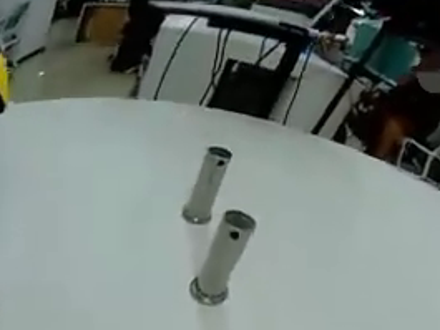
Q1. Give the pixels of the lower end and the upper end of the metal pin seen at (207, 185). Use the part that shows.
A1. (193, 223) and (221, 147)

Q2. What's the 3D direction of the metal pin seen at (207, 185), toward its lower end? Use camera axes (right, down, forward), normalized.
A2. [-0.30, 0.86, 0.42]

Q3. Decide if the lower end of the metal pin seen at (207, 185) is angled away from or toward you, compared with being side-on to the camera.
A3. Away

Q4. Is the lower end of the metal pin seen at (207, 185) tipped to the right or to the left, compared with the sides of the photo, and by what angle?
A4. Left by 20°

